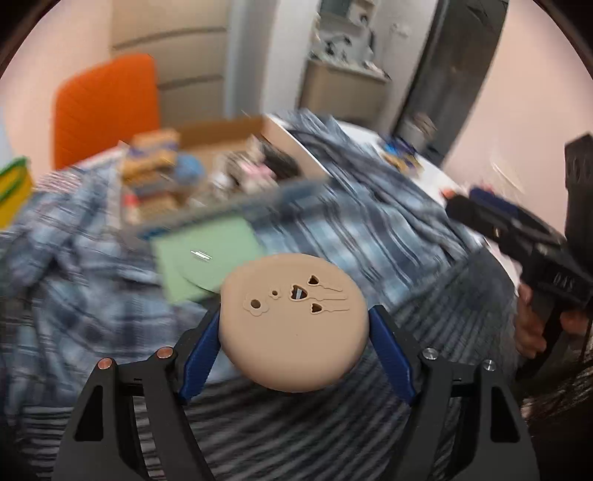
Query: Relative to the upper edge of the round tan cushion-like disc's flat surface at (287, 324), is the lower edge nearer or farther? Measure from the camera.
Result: Nearer.
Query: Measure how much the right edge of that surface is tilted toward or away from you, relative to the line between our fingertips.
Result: 5 degrees away.
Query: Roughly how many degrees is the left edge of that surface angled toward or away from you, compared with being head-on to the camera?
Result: 5 degrees toward.
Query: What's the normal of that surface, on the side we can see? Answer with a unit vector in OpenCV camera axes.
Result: [0.11, -0.75, -0.66]
